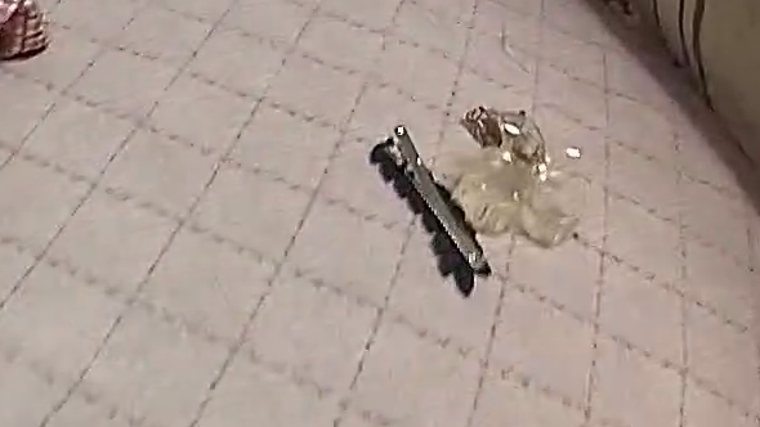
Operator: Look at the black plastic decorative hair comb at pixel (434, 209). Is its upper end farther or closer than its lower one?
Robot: Farther
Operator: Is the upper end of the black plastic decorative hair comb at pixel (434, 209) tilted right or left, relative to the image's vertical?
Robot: Left
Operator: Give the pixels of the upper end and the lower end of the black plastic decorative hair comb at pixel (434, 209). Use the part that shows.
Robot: (383, 136) and (481, 285)
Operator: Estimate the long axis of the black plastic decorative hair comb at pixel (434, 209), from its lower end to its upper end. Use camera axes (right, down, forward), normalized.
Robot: [-0.46, -0.71, 0.53]
